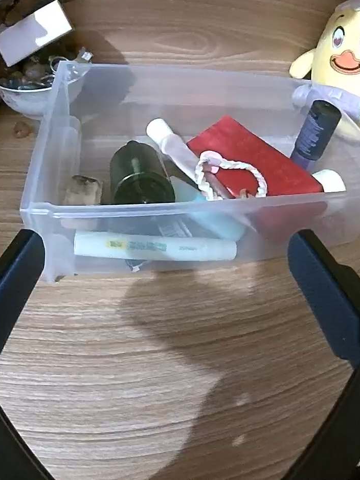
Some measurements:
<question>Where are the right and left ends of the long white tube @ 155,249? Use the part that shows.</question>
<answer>237,251 and 73,242</answer>
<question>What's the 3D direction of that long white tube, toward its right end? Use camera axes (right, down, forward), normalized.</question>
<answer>x=0.90, y=0.05, z=0.44</answer>
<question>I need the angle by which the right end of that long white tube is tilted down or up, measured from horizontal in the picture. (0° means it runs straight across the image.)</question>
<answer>down by 3 degrees</answer>
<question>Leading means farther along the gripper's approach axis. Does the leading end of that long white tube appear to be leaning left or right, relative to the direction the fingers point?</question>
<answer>right</answer>
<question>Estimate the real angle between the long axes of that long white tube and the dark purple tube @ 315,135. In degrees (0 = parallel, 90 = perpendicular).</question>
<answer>78 degrees</answer>
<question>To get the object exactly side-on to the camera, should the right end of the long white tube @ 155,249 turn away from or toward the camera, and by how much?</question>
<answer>turn it toward the camera by 23 degrees</answer>
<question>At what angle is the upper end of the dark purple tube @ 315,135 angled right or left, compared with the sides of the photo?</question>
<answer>right by 26 degrees</answer>
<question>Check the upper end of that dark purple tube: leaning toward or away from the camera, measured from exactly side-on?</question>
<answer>toward</answer>
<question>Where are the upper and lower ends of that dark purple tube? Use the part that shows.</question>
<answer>329,103 and 299,166</answer>
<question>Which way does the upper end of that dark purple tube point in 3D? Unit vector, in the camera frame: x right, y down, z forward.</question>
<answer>x=0.19, y=-0.57, z=-0.80</answer>
